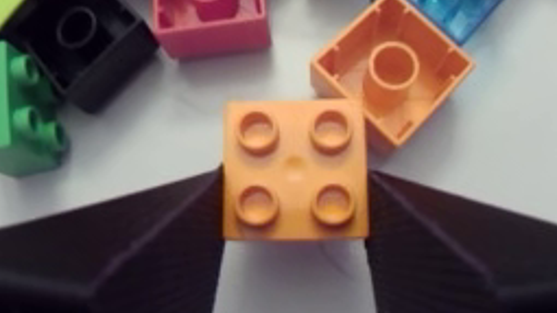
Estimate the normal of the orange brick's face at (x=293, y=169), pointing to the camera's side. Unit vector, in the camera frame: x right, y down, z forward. x=-0.03, y=-0.09, z=-1.00
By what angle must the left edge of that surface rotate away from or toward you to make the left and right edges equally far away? 0 degrees
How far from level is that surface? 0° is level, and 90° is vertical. 6 degrees
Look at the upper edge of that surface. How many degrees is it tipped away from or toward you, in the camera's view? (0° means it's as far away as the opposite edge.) away by 4 degrees
